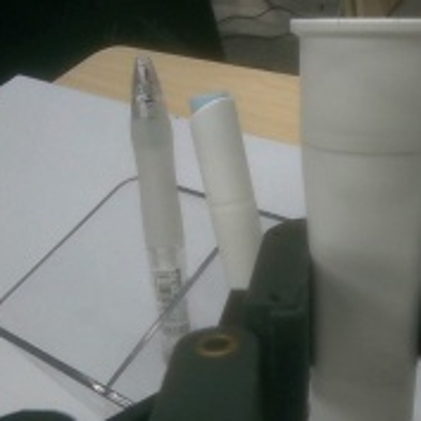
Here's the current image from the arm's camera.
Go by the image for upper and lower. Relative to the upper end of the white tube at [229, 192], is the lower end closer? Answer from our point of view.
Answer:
No.
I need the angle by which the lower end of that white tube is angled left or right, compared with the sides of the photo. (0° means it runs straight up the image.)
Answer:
Right by 11°.
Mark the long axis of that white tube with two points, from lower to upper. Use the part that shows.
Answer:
[247, 287] and [210, 94]
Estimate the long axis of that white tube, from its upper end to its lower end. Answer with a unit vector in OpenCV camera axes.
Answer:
(0.19, 0.96, 0.21)
